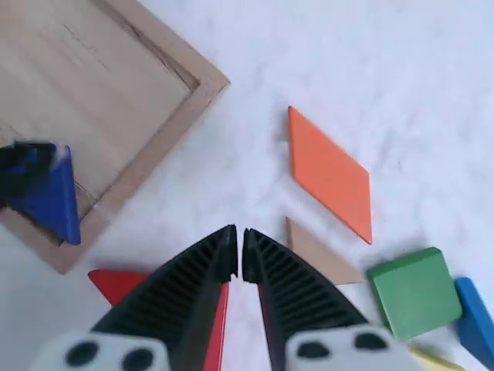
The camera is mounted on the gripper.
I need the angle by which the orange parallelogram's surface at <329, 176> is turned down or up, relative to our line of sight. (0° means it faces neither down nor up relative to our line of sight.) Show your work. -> Normal (right, down, forward): (0.04, -0.01, -1.00)
Result: 2° up
